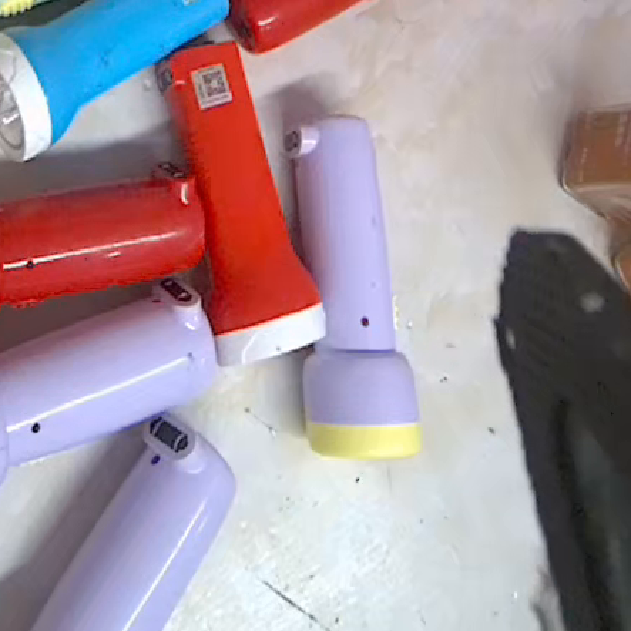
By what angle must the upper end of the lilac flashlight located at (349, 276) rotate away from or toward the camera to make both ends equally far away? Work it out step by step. Ends: upper (334, 117); lower (366, 459)
Axis, lower to upper (right, down, forward): [-0.04, -1.00, 0.03]
Result: turn it 4° toward the camera
